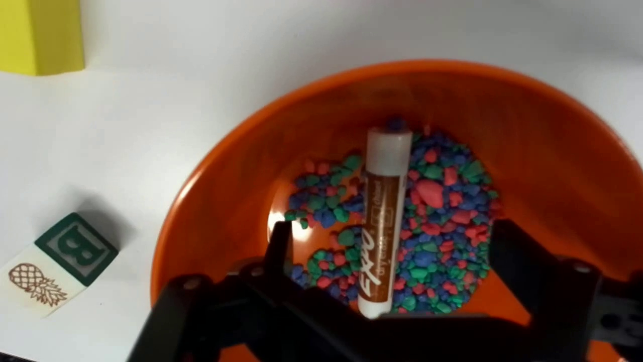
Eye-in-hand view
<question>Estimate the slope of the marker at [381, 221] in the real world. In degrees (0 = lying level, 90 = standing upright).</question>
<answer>2°</answer>
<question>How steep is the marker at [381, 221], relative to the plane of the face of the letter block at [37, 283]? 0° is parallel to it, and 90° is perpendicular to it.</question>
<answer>3°</answer>
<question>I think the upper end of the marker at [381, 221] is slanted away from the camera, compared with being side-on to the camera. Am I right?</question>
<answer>No</answer>
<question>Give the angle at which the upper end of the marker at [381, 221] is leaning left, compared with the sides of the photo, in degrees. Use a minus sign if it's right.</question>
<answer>-3</answer>
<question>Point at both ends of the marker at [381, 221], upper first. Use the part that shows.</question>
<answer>[386, 128] and [375, 318]</answer>
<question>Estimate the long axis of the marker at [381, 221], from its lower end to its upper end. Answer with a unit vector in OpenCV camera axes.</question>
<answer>x=-0.02, y=-0.91, z=-0.41</answer>
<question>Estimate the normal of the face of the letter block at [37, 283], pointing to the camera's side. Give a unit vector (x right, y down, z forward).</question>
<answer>x=0.04, y=0.37, z=-0.93</answer>
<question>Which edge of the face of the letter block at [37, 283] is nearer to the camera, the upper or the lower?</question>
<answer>Upper</answer>
